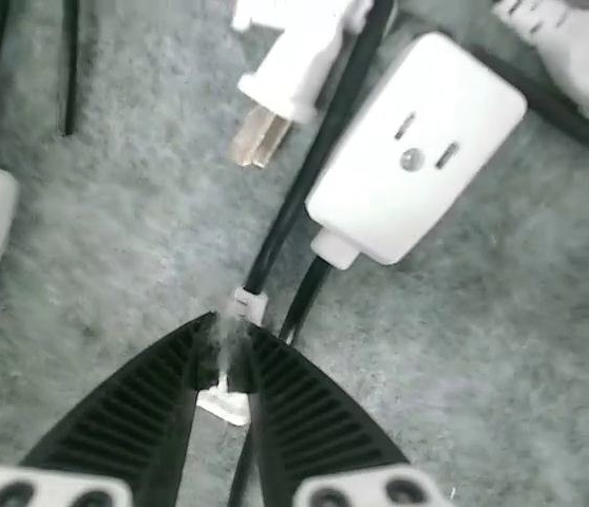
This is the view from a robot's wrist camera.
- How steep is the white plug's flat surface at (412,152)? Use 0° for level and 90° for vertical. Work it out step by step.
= Normal (right, down, forward): x=0.02, y=0.27, z=-0.96
Up: x=0.04, y=0.32, z=-0.95
Result: 3°
